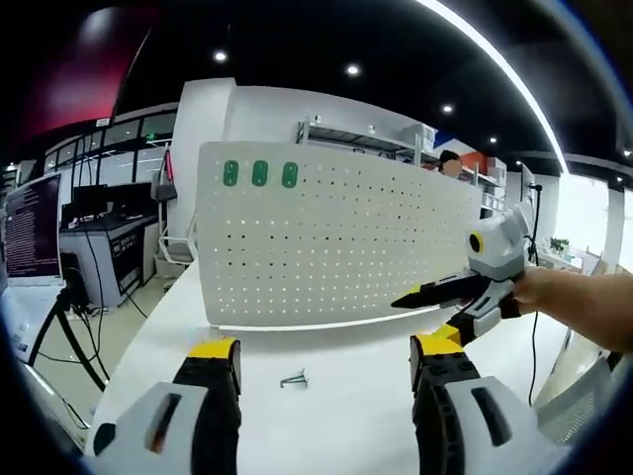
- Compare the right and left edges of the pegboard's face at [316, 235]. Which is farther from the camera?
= The right edge.
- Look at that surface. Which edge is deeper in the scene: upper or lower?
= The lower edge.
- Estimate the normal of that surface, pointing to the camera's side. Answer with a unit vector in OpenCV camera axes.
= [0.22, 0.23, -0.95]
